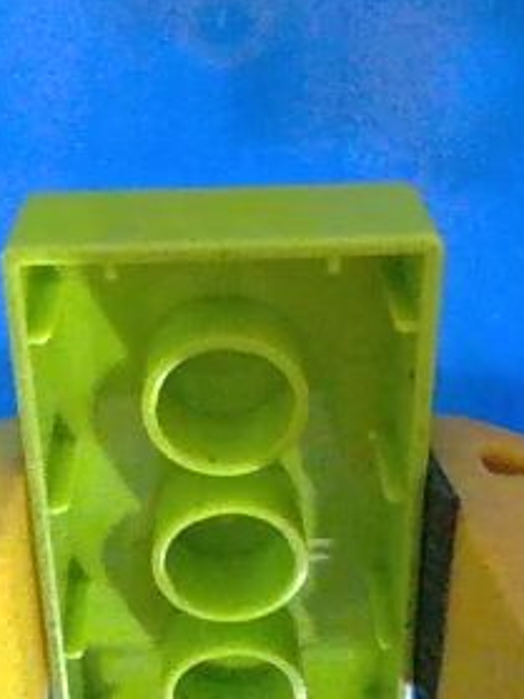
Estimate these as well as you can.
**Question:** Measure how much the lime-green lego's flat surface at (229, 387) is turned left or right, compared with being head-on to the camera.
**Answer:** 2 deg right

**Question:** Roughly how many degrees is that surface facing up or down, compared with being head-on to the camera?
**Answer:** 30 deg down

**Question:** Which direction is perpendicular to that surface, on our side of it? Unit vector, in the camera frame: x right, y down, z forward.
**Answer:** x=0.05, y=0.47, z=-0.88

